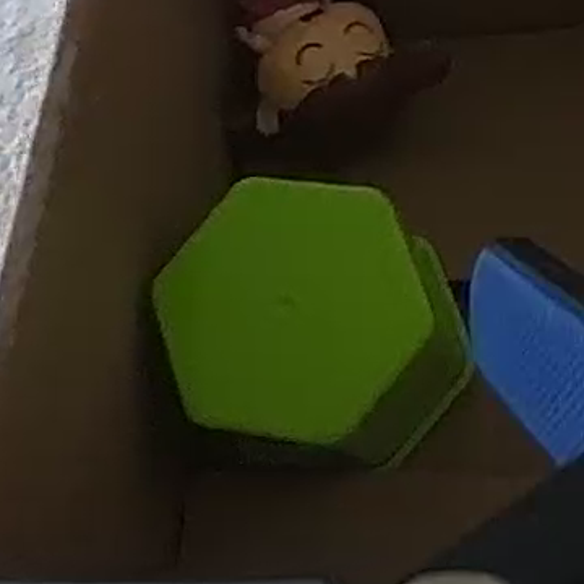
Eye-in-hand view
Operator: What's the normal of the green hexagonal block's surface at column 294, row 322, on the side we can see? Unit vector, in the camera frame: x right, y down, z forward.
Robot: (-0.17, -0.24, -0.96)
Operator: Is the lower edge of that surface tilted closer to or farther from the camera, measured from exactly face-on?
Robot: closer
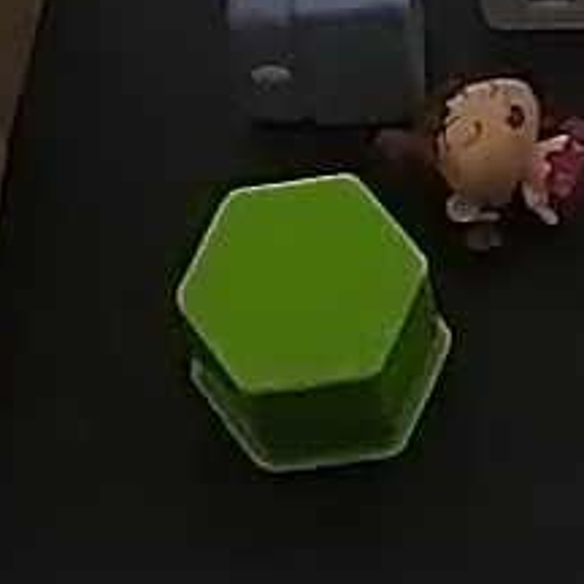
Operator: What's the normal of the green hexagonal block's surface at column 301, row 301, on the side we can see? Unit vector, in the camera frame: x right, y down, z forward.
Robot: (-0.10, -0.39, -0.92)
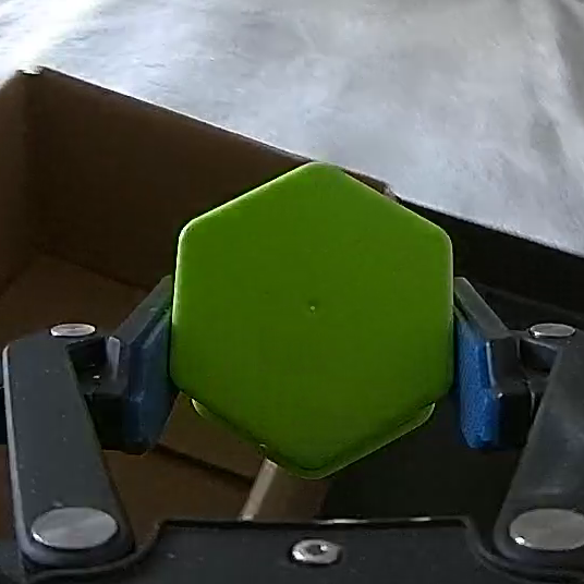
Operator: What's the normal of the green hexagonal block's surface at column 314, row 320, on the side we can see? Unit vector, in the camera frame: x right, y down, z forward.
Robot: (0.01, -0.26, -0.97)
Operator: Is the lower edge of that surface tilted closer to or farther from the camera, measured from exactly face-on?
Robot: closer
